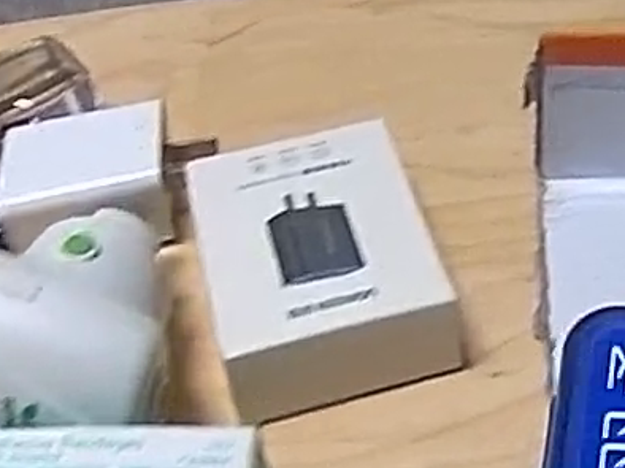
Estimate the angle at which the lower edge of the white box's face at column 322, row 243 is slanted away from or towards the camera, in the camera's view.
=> towards by 47 deg
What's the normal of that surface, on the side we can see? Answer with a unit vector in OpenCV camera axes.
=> x=-0.12, y=-0.73, z=-0.68
